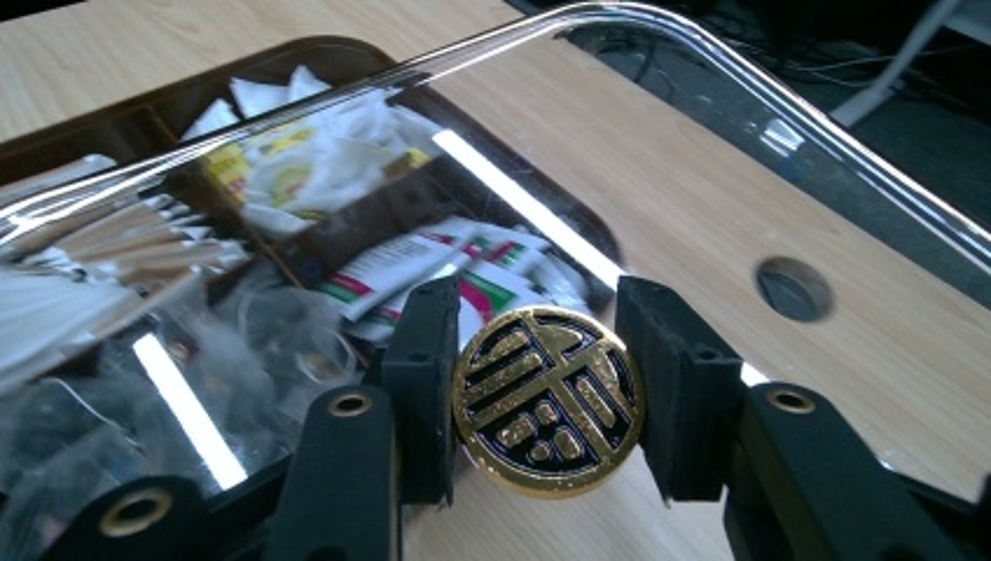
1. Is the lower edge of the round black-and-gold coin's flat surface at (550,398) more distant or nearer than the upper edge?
Nearer.
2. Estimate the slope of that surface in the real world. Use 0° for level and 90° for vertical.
6 deg.
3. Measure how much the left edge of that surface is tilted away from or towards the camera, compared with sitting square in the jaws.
1 deg away.
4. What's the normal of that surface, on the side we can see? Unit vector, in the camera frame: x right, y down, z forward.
(-0.01, -0.53, -0.85)
